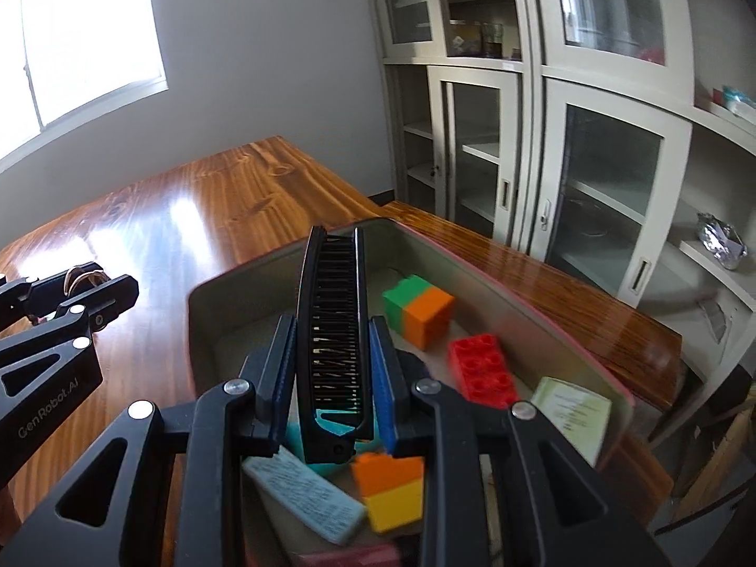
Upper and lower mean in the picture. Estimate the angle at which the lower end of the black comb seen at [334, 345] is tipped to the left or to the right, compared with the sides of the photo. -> 1 degree right.
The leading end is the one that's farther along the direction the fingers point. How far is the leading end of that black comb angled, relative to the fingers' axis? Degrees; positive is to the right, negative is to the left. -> -1
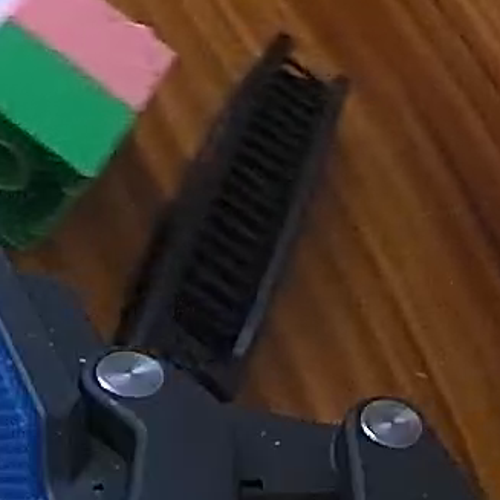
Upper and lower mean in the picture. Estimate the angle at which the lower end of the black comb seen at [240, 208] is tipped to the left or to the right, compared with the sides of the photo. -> 25 degrees left.
